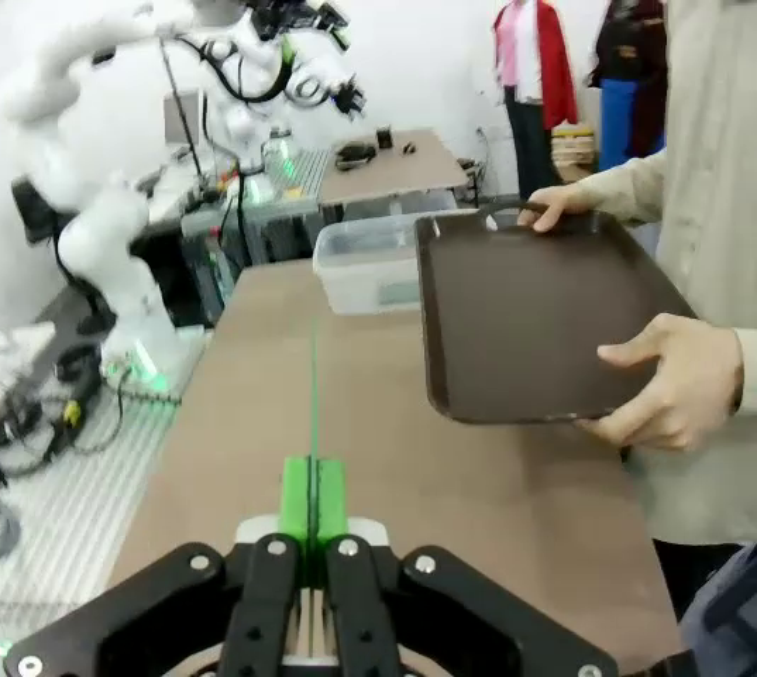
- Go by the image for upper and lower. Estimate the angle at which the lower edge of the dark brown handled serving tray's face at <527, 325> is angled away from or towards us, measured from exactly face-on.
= towards by 54 deg
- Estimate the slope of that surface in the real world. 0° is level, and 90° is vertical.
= 2 deg
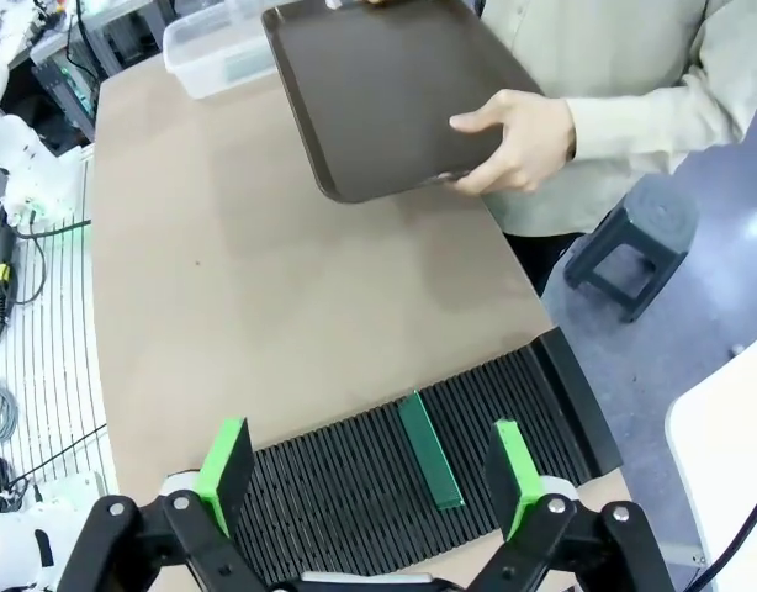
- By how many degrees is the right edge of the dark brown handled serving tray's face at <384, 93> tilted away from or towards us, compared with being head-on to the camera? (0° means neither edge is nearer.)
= towards by 2 deg
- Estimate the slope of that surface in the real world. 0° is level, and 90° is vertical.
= 2 deg
